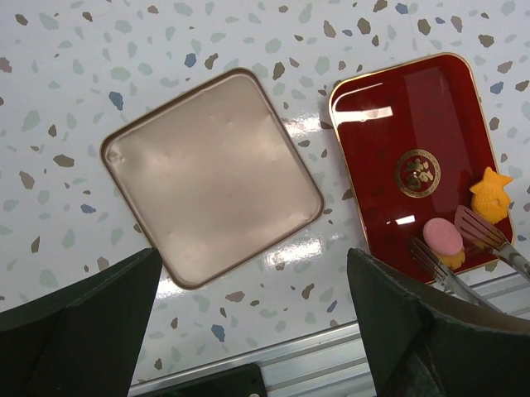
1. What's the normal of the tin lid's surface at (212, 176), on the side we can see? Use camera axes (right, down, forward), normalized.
x=0.07, y=0.02, z=-1.00
